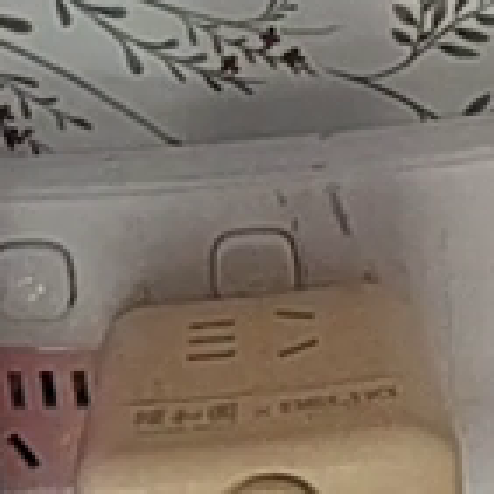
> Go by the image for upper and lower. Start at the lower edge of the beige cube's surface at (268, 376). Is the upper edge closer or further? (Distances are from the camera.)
Further.
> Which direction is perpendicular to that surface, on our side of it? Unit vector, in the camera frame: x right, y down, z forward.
[-0.11, -0.92, -0.39]
